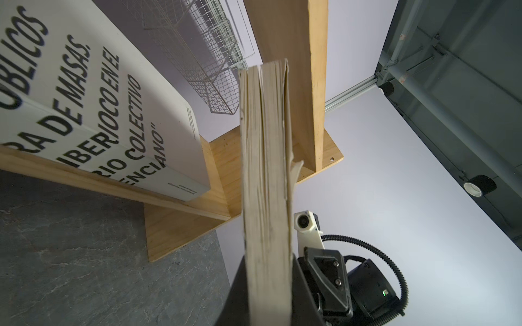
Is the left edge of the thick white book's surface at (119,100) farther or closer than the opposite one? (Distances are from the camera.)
closer
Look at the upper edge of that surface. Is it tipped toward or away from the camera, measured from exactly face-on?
away from the camera
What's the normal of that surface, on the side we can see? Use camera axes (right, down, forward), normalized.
(0.89, -0.43, -0.13)
